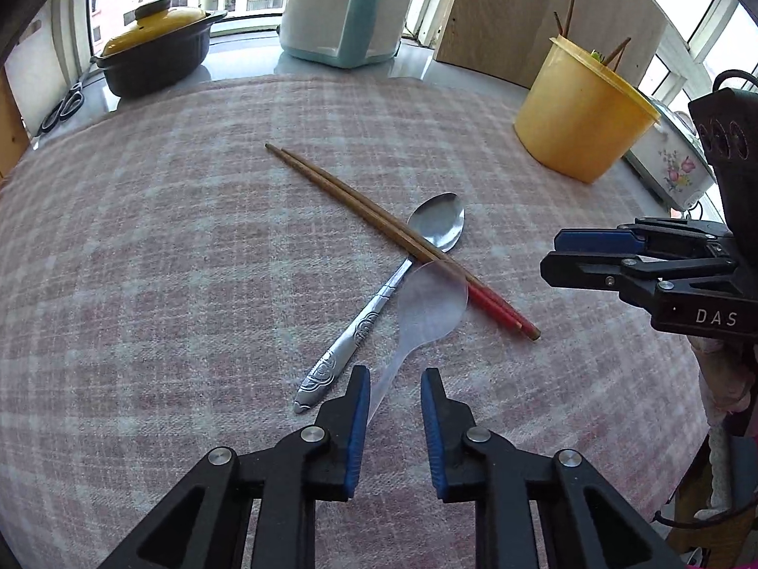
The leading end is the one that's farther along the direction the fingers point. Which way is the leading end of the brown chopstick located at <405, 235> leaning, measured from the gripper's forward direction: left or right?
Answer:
Left
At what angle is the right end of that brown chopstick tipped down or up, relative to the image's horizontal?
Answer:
Down by 36°
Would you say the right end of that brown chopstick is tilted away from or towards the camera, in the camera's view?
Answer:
Towards
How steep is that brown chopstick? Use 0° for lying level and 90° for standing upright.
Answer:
1°
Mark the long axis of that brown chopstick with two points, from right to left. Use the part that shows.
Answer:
<537, 338> and <266, 143>
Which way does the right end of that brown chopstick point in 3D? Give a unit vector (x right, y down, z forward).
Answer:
(0.78, 0.60, -0.16)
